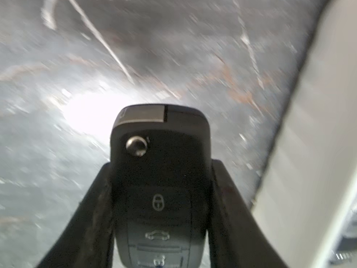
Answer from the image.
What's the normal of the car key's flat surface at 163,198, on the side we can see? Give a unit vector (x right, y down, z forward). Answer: x=0.03, y=0.55, z=-0.84
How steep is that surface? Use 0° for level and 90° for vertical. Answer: 10°
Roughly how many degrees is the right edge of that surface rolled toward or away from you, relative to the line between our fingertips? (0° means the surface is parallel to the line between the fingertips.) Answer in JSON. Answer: {"direction": "toward", "degrees": 2}
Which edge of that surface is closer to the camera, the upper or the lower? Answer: upper
